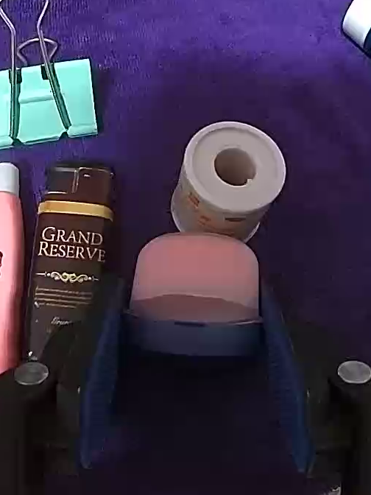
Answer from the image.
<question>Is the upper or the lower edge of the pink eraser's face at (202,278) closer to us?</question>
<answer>the lower edge</answer>
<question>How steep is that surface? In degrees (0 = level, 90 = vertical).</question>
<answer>10°</answer>
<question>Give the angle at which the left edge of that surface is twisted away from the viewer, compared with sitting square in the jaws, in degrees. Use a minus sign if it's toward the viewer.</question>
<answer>1</answer>
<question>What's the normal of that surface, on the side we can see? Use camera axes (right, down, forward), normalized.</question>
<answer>x=-0.02, y=-0.41, z=-0.91</answer>
